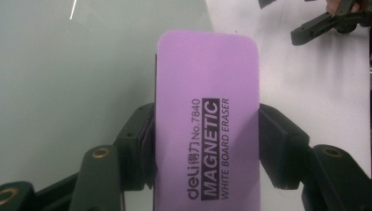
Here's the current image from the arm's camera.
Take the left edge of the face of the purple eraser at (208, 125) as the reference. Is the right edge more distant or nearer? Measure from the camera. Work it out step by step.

Normal (right, down, forward): [0.13, -0.18, -0.97]
Result: more distant

